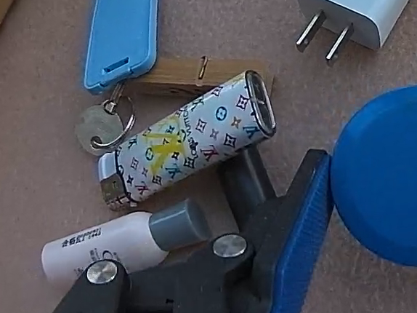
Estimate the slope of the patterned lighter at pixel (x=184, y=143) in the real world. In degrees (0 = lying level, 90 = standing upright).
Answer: 18°.
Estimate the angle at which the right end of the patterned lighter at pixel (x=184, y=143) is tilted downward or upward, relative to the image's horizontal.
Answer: Up by 29°.
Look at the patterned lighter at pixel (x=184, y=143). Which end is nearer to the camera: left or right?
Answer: Right.
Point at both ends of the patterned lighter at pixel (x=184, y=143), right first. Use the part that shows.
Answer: (x=270, y=95) and (x=99, y=191)
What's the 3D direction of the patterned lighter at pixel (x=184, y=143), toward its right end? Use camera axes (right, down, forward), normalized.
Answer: x=0.72, y=-0.38, z=-0.58
